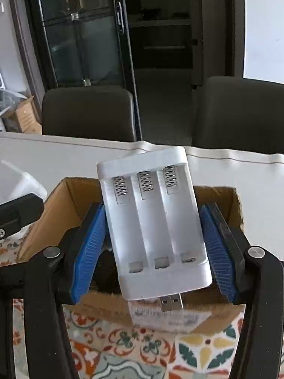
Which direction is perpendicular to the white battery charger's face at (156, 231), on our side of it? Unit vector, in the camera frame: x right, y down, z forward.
[-0.07, -0.21, -0.97]

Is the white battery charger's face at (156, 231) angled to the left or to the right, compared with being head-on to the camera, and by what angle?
left by 1 degree

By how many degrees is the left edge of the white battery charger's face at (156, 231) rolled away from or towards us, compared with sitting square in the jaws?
away by 2 degrees

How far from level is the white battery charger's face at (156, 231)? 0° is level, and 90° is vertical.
32 degrees

